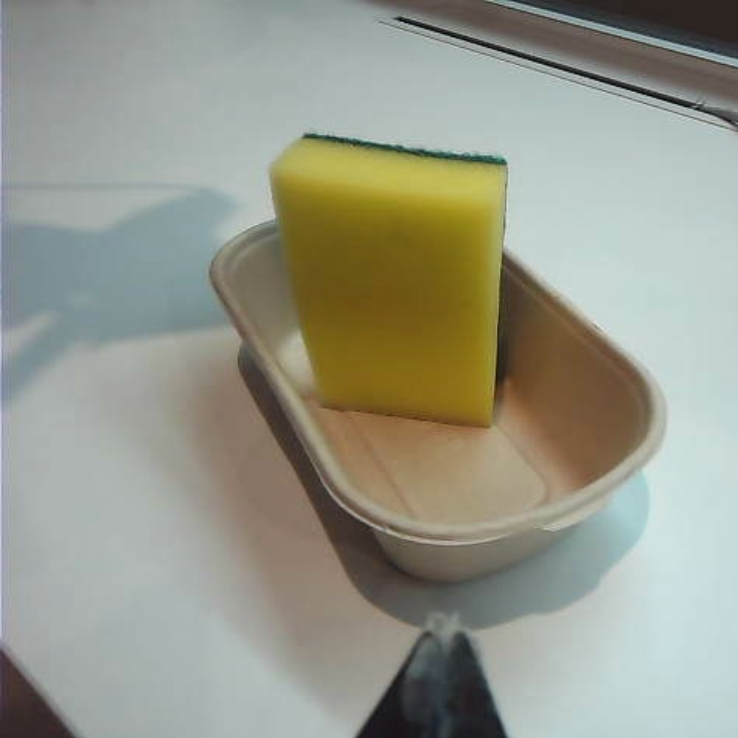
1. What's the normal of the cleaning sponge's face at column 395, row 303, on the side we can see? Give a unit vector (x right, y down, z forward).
[-0.24, 0.70, -0.67]
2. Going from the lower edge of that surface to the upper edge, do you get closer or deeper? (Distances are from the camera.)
Closer.
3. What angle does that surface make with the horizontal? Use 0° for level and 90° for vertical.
85°.
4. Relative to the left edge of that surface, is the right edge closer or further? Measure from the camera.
Closer.
